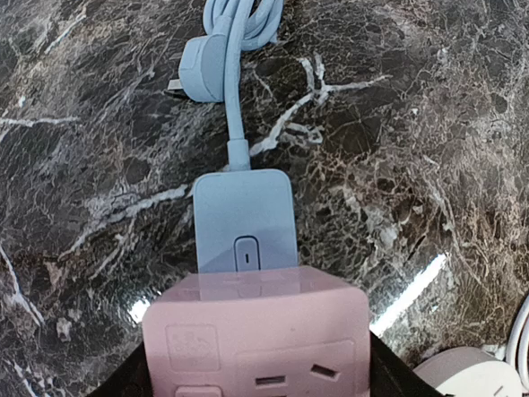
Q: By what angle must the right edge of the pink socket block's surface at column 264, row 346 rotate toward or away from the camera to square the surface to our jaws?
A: Turn it 2° toward the camera
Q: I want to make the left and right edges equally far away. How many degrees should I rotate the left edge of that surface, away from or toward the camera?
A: Turn it 3° away from the camera
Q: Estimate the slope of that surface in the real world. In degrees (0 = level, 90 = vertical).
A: 2°
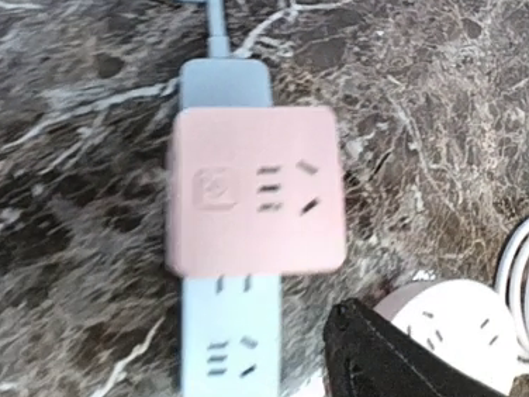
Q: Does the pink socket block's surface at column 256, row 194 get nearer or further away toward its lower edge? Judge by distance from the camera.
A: Nearer
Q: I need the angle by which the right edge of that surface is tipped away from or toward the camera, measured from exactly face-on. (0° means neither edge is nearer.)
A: 13° away
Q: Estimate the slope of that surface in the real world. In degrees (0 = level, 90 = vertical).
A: 1°
